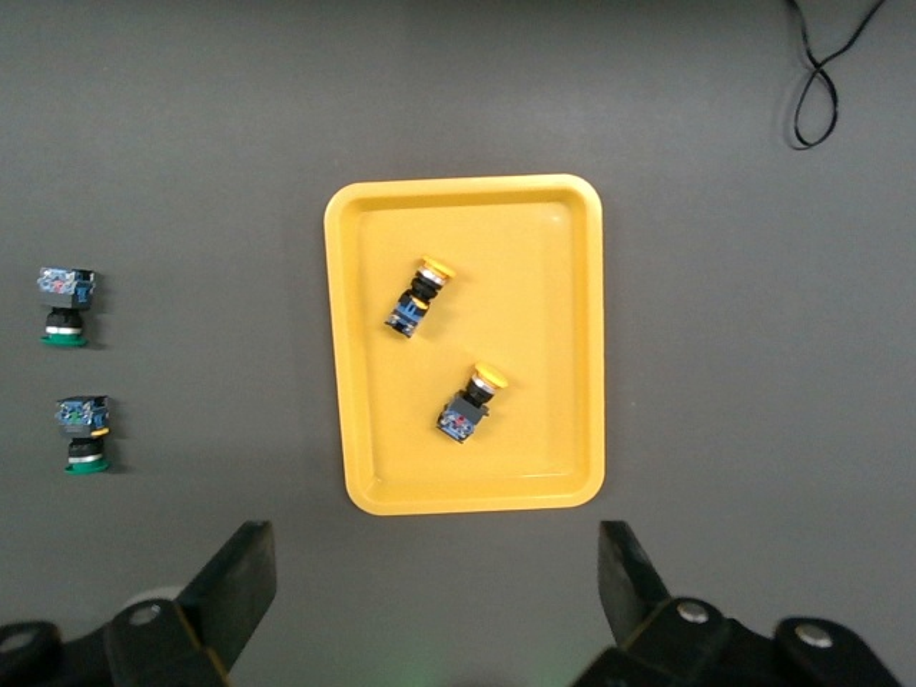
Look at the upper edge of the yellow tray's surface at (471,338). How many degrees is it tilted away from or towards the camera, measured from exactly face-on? towards the camera by 8°
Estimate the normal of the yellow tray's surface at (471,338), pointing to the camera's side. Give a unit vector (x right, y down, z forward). x=-0.01, y=0.14, z=-0.99
